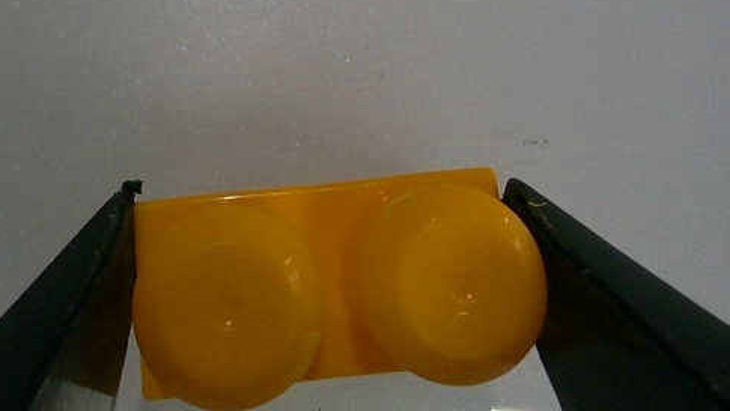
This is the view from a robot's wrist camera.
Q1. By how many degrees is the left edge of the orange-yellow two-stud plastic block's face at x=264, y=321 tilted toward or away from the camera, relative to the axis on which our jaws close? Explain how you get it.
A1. Normal (right, down, forward): (0.18, -0.06, -0.98)
Line between the fingertips: (0.98, 0.00, 0.20)
Result: 2 deg away from the camera

